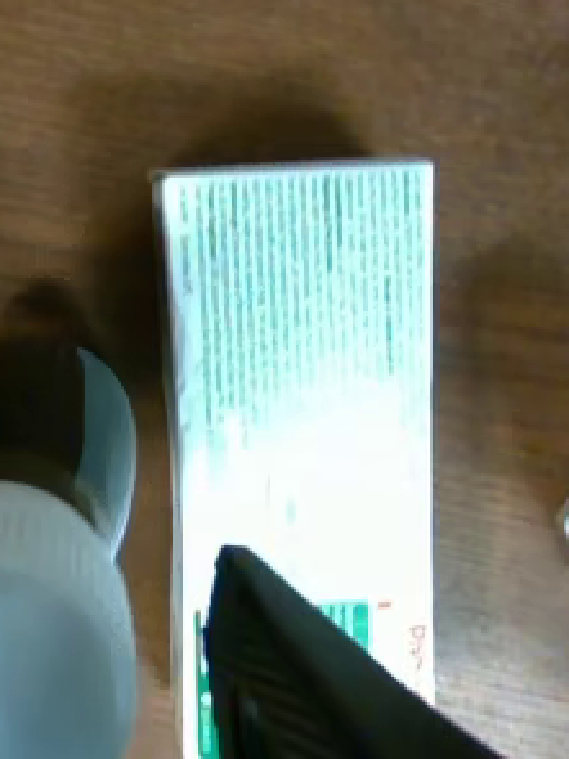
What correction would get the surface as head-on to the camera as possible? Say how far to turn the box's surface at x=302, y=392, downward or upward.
turn it up by 11 deg
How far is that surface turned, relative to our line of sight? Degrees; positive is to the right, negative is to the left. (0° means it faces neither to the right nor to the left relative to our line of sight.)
17
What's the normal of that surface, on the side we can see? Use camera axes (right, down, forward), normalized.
[0.27, 0.18, -0.95]
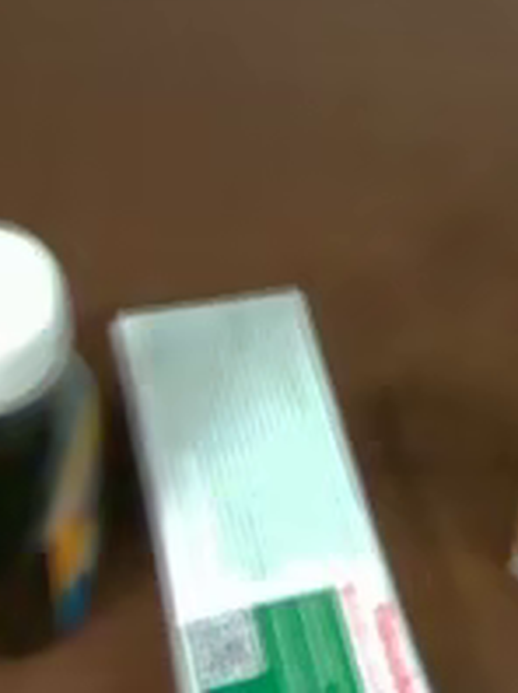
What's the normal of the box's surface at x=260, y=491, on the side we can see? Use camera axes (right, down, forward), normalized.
[0.05, -0.59, -0.80]
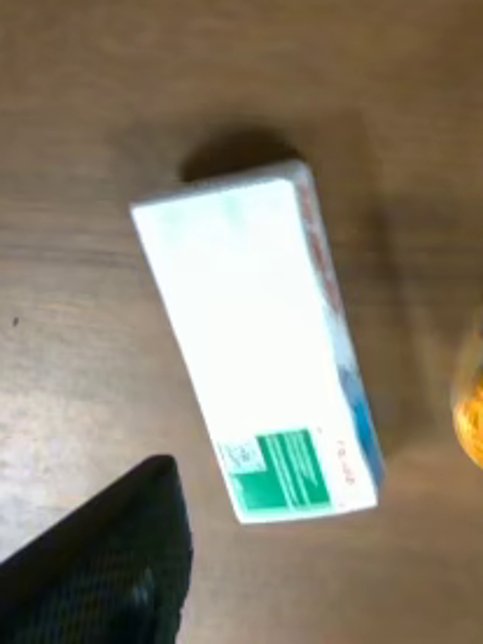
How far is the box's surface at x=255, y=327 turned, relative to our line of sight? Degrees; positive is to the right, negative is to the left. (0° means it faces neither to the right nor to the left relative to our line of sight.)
-17
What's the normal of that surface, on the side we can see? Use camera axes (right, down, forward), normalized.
[-0.29, 0.40, -0.87]
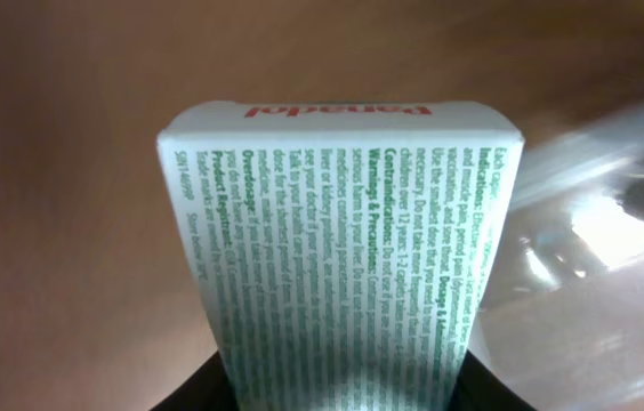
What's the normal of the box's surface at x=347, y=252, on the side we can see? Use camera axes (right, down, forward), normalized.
[-0.07, 0.40, -0.91]
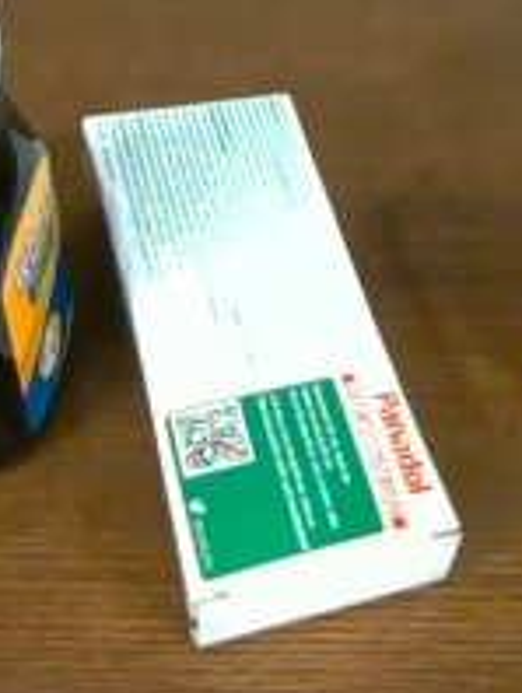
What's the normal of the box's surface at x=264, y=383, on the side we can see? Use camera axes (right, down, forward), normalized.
[0.02, -0.54, -0.84]
